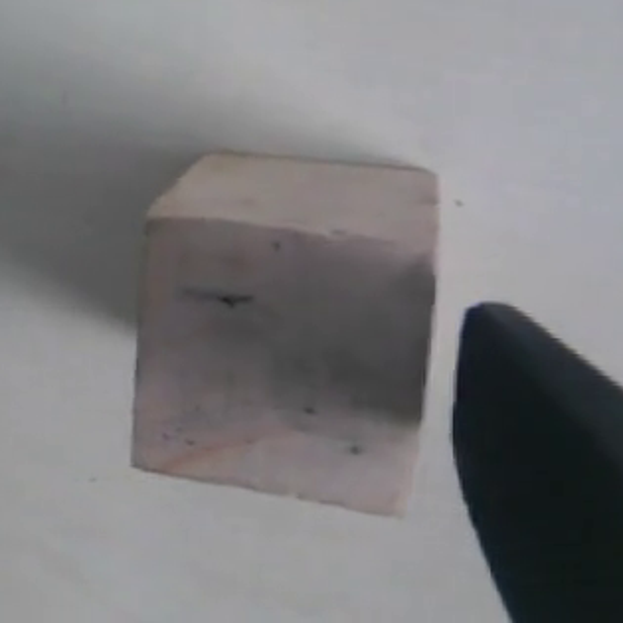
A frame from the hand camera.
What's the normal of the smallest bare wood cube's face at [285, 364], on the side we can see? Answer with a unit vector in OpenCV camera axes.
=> (-0.13, 0.35, -0.93)
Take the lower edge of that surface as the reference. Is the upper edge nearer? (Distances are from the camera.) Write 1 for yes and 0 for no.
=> 1
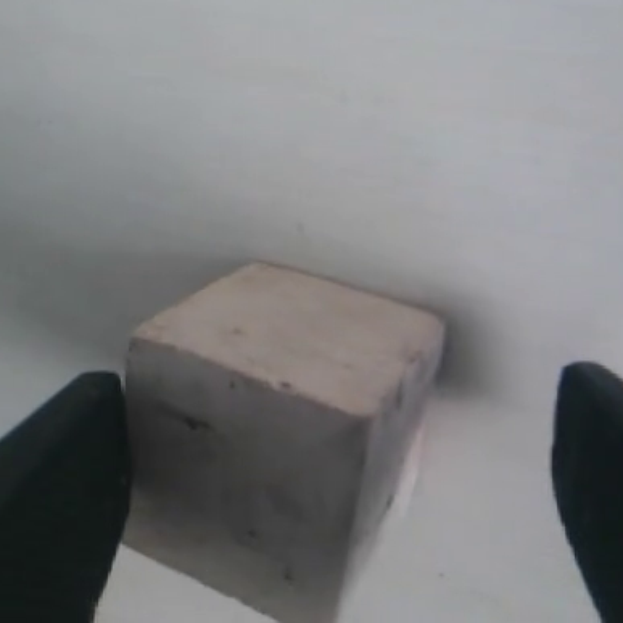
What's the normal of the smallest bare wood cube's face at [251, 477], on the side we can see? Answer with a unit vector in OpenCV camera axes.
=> (-0.40, 0.34, -0.85)
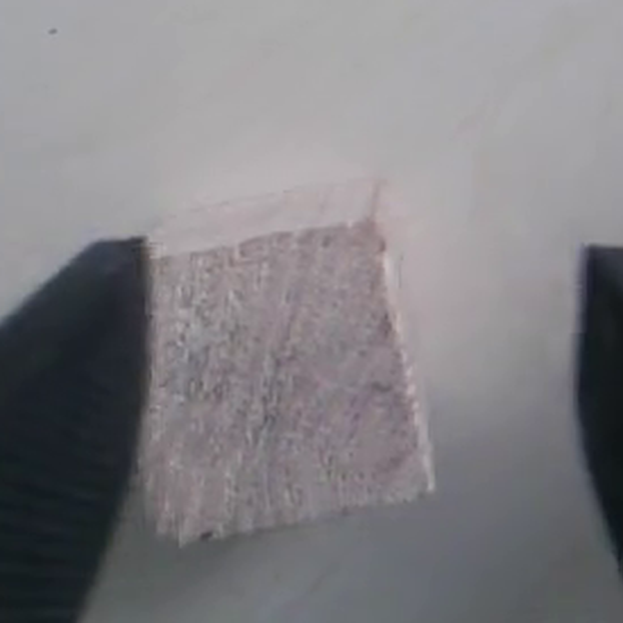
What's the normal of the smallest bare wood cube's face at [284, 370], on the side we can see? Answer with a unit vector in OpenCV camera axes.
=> (-0.09, 0.26, -0.96)
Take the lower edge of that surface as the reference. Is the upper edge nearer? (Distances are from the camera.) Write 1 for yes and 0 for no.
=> 1
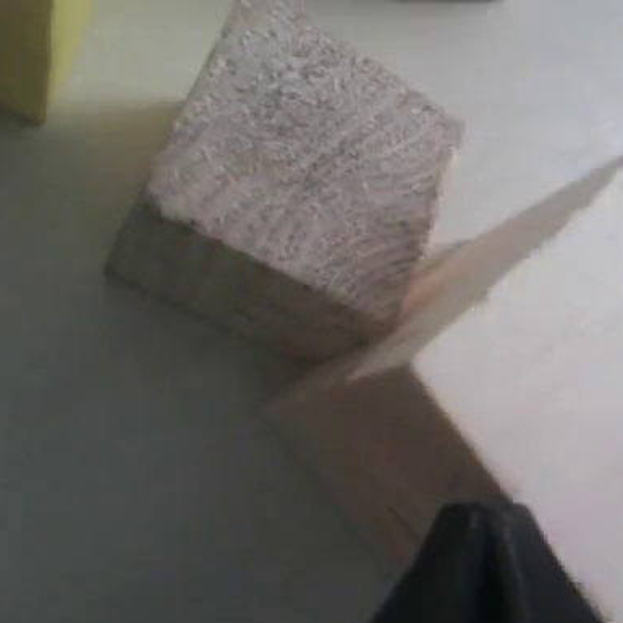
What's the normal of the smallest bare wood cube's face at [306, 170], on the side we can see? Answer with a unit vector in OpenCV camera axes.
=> (0.32, -0.20, -0.93)
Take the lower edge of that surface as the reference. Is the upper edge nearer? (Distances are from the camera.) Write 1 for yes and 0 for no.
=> 0
